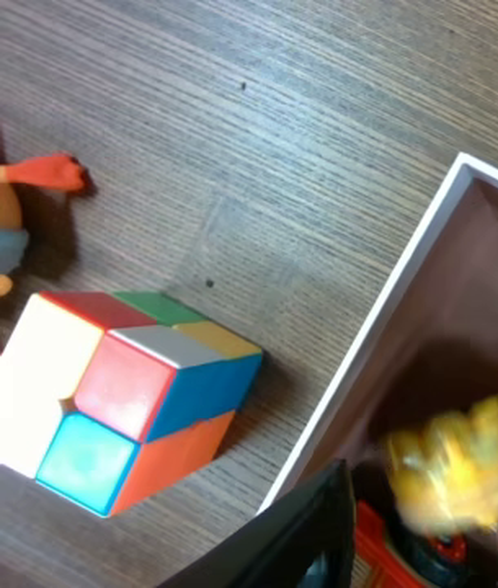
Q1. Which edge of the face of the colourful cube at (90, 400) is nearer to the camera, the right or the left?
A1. The right edge.

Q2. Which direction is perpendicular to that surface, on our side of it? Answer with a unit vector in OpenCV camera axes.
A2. [-0.46, -0.01, -0.89]

